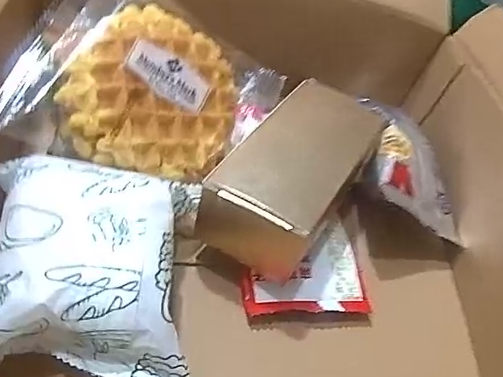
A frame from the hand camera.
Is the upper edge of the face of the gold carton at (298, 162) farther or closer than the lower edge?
farther

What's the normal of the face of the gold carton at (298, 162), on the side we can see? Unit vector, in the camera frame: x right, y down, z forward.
(0.24, -0.65, -0.72)

